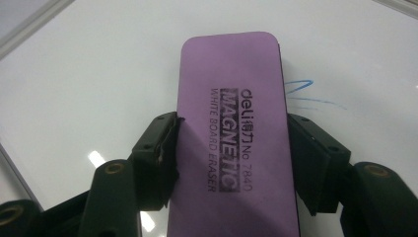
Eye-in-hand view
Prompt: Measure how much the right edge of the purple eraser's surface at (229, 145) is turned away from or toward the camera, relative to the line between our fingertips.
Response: 8 degrees toward the camera

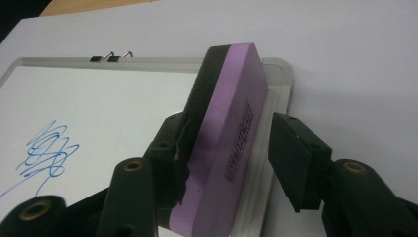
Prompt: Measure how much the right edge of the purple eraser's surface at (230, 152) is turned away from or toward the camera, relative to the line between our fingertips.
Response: 57 degrees away from the camera

